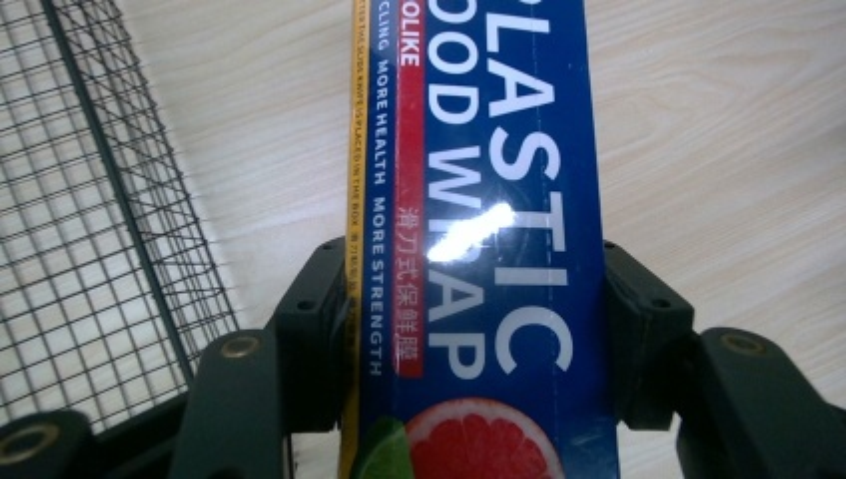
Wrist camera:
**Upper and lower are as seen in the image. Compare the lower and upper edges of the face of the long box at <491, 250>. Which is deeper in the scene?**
the upper edge

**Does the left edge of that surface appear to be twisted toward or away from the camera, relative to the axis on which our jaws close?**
toward the camera

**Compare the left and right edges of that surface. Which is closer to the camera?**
the left edge

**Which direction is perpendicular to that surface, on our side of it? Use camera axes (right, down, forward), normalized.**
x=0.14, y=-0.19, z=-0.97

